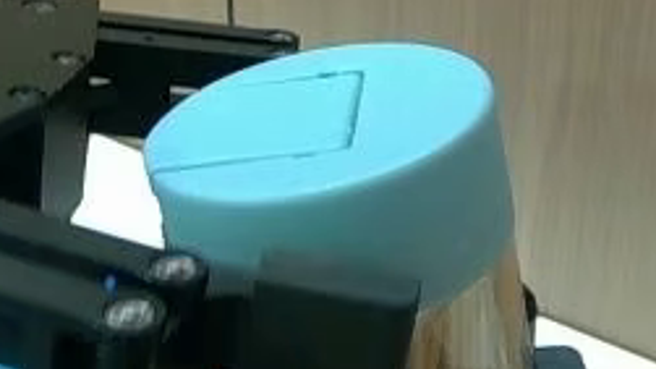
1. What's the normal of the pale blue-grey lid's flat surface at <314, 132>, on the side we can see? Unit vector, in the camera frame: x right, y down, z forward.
(-0.16, -0.87, -0.46)
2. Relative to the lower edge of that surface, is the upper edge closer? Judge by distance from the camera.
no
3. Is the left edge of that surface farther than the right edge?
yes
